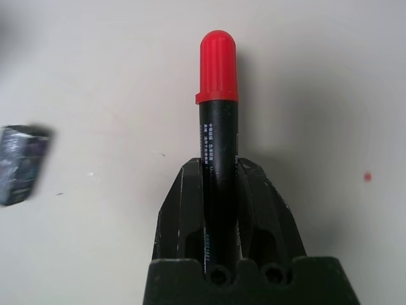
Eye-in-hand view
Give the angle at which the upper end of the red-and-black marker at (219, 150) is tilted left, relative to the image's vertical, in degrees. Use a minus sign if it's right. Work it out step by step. Ends: upper (216, 30); lower (222, 270)
Result: 2
